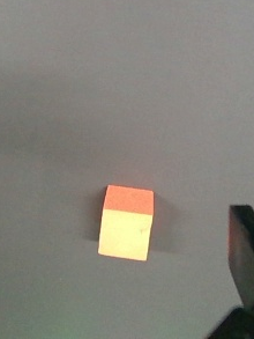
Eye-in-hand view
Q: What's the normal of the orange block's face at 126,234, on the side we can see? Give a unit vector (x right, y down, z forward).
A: (-0.03, 0.43, -0.90)
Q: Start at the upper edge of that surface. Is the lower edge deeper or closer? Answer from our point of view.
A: Deeper
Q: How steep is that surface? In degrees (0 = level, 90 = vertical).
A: 1 deg
